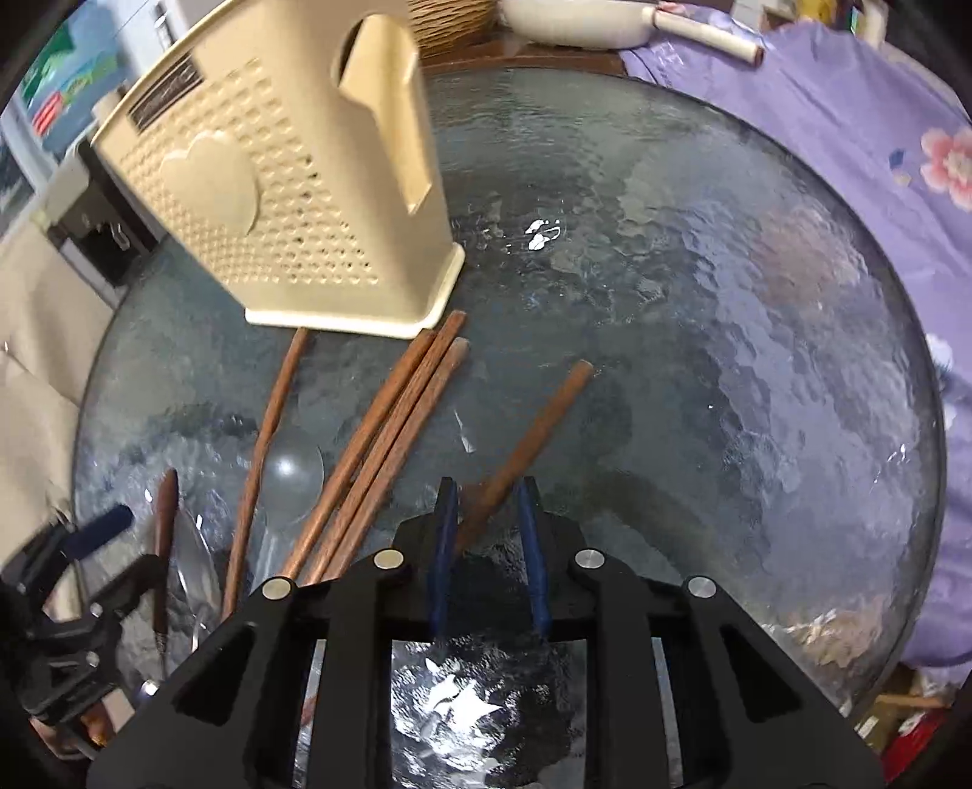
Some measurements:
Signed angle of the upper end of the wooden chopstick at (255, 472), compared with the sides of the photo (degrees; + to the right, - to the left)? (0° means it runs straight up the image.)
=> 14
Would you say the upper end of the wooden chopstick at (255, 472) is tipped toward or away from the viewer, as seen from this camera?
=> Away
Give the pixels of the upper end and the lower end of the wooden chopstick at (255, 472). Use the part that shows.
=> (304, 327) and (229, 621)
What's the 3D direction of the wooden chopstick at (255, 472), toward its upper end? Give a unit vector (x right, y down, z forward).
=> [0.10, -0.88, 0.46]
